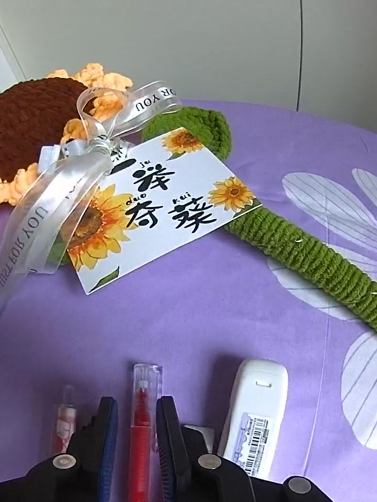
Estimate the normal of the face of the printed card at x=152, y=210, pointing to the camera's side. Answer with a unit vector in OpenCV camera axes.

(-0.06, -0.49, -0.87)

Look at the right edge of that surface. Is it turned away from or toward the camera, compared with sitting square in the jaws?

toward

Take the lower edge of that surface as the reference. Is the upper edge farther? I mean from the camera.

yep

